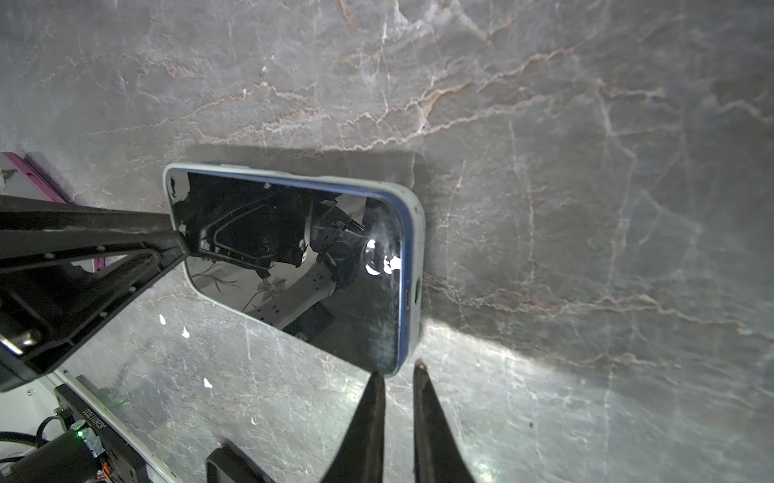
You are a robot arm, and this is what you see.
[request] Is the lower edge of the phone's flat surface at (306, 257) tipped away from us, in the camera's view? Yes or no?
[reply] Yes.
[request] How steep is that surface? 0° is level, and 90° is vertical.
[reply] 2°.
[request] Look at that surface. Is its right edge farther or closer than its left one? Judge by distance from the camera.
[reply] Closer.
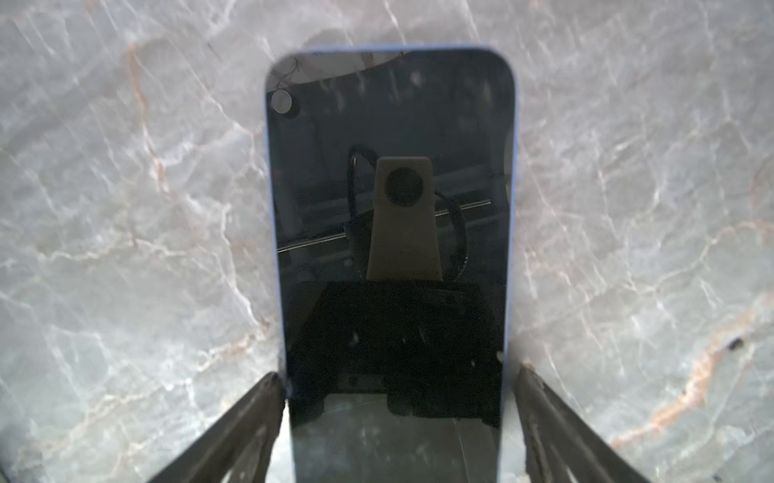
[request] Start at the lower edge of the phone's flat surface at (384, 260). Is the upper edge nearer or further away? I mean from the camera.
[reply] Nearer.
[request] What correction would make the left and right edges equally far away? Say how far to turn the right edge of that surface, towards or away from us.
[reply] Turn it away from us by 2°.
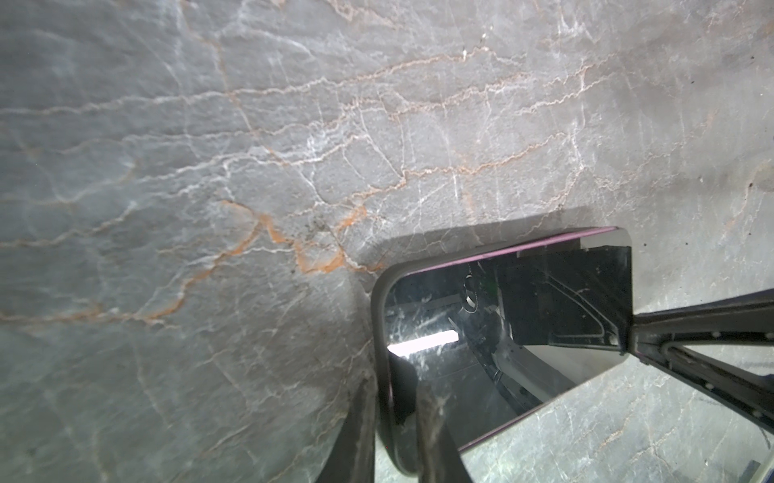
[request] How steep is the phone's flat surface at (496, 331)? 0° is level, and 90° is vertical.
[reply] 4°.
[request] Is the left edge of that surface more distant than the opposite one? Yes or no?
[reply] No.
